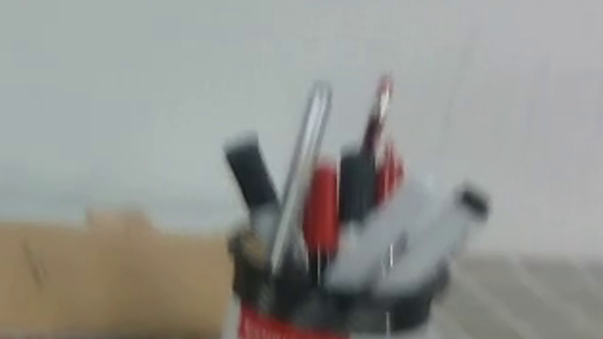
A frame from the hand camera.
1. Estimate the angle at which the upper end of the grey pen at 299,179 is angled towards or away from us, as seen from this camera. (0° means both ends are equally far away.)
Away by 6°
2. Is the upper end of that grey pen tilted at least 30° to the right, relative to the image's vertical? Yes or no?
No
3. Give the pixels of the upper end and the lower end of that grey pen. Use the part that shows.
323,82 and 275,274
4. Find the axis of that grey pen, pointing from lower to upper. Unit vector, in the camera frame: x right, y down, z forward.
(0.22, -0.97, 0.11)
